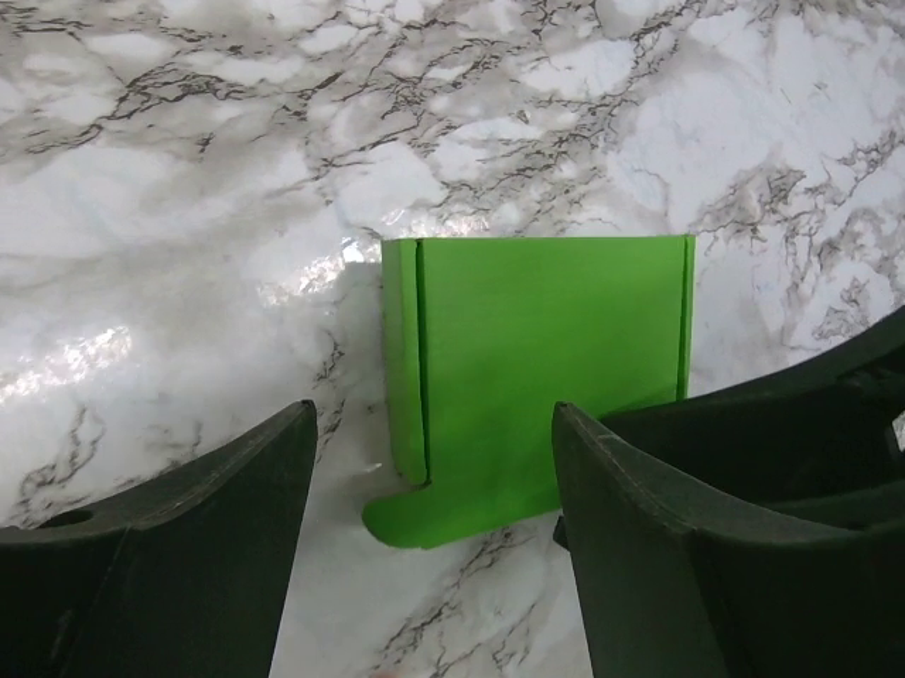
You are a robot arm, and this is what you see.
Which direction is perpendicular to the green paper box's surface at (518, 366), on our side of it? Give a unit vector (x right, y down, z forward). (0.46, 0.08, -0.89)
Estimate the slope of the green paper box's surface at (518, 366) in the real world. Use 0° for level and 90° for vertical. 10 deg
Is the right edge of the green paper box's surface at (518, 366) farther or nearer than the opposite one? farther
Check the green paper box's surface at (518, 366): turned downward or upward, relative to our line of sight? down
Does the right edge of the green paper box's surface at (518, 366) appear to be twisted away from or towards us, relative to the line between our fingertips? away
